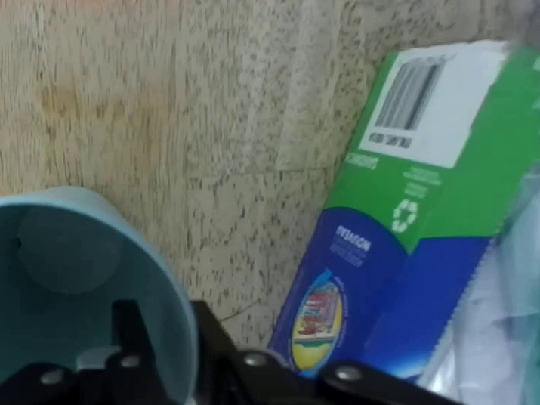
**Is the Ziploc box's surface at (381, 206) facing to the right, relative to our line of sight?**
no

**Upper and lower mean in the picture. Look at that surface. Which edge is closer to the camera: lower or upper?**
lower

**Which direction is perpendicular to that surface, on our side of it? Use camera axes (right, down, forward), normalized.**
x=-0.91, y=-0.25, z=-0.34

